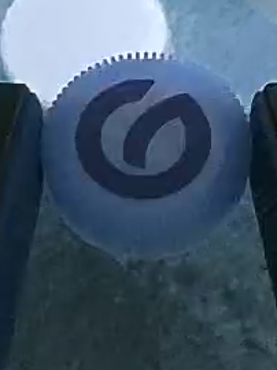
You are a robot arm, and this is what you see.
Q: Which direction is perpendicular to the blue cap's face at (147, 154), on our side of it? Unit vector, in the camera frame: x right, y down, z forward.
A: (-0.10, -0.29, -0.95)
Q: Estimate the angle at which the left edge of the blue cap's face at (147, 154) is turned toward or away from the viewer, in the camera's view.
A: 5 degrees away
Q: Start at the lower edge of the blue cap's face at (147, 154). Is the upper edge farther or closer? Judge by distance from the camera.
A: farther
